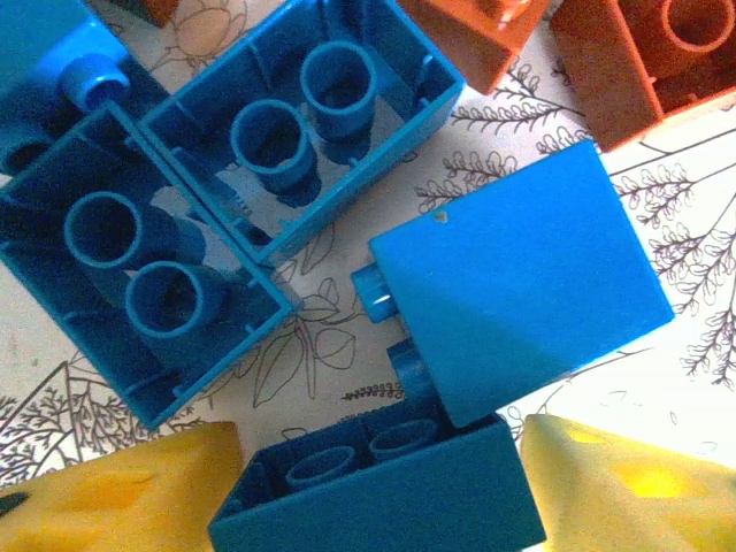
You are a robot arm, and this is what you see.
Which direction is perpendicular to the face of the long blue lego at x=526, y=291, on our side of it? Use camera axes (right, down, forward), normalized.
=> (0.01, -0.04, -1.00)
